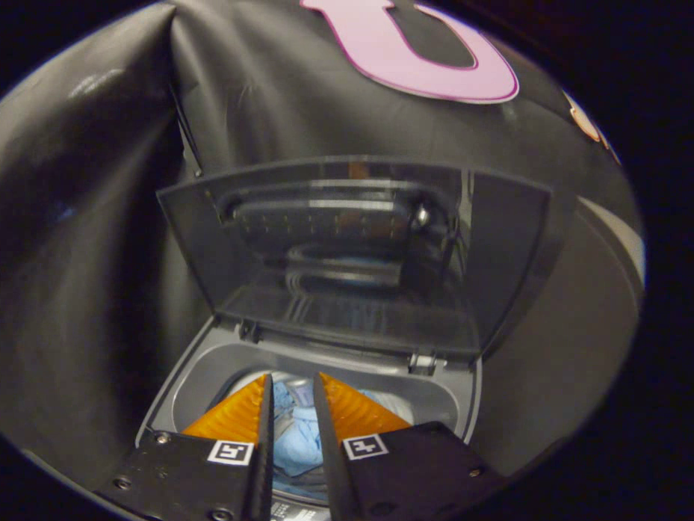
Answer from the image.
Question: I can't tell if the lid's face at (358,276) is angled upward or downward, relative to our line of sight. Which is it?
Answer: Down

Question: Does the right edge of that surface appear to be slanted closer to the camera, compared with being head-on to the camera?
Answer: Yes

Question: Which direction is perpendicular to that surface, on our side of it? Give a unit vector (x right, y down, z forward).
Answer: x=-0.17, y=0.54, z=-0.82

